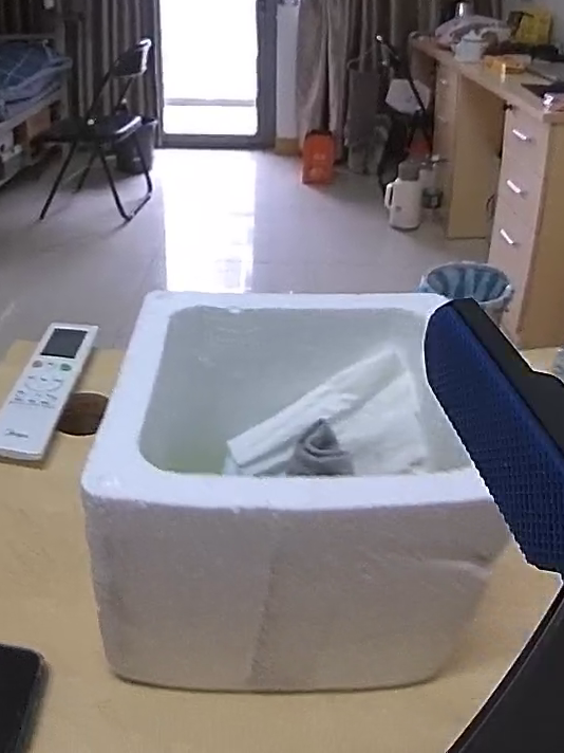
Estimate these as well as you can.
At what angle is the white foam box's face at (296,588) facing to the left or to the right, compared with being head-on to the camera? 4° right
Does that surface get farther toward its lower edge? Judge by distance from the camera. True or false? True
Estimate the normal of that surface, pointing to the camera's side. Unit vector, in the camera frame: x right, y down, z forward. [0.04, 0.58, -0.82]
